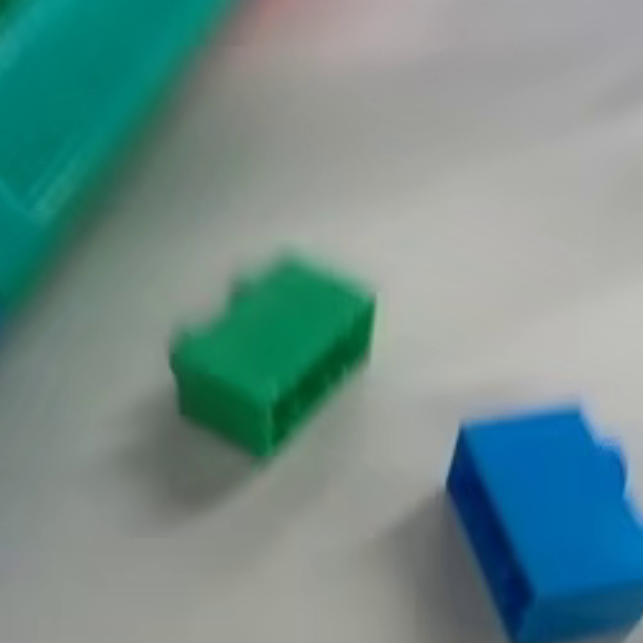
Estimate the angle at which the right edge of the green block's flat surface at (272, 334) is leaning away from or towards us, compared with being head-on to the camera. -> towards us by 4°
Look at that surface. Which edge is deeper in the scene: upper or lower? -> the upper edge
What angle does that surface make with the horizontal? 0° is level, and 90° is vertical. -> 1°
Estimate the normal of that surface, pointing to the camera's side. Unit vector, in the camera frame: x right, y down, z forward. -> [-0.01, -0.72, -0.70]
